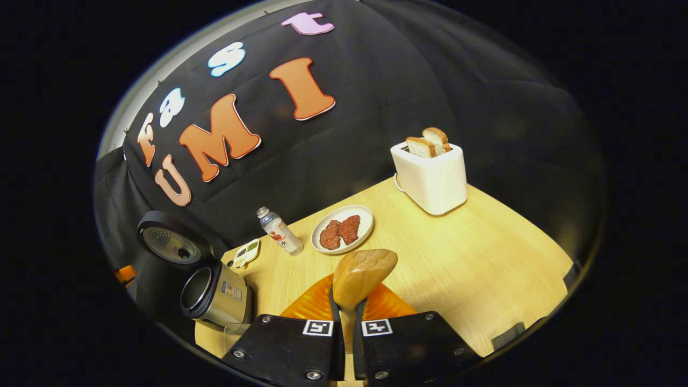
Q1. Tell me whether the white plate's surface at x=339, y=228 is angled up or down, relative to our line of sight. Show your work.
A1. Normal (right, down, forward): x=-0.44, y=-0.79, z=-0.43
Result: up

